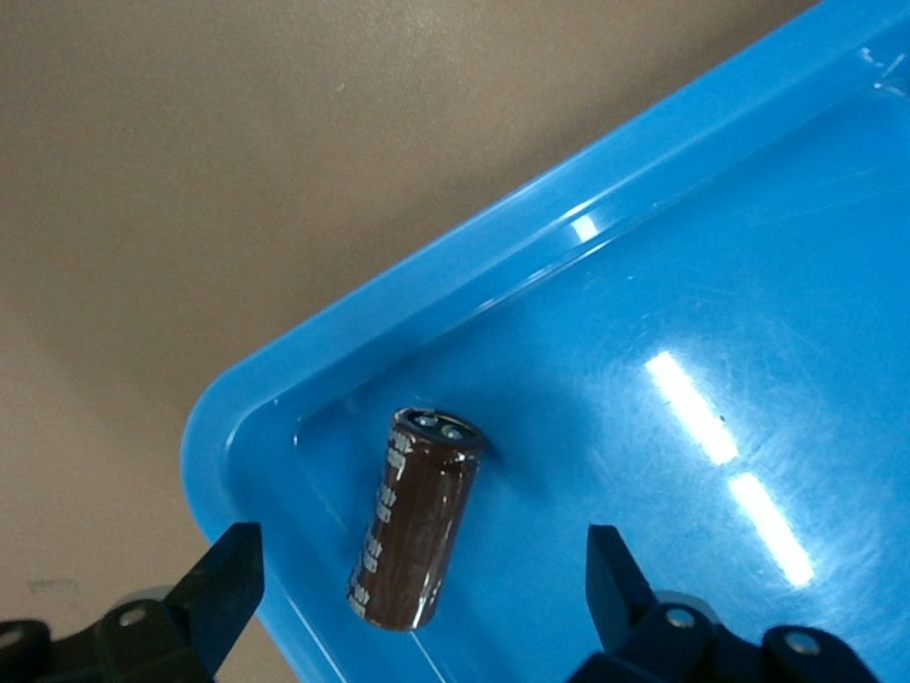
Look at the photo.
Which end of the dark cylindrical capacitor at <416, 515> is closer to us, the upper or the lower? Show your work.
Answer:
Ends: upper <448, 415>; lower <380, 626>
Axis, lower to upper (right, down, forward): x=0.30, y=-0.94, z=-0.17
Result: upper
